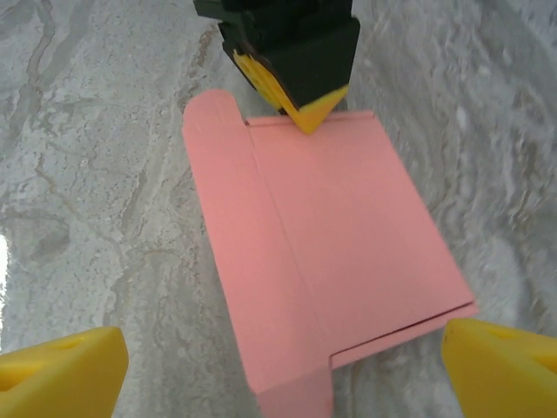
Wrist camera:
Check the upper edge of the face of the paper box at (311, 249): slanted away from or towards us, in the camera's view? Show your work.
Normal (right, down, forward): x=0.30, y=-0.47, z=-0.83
Result: Away from us
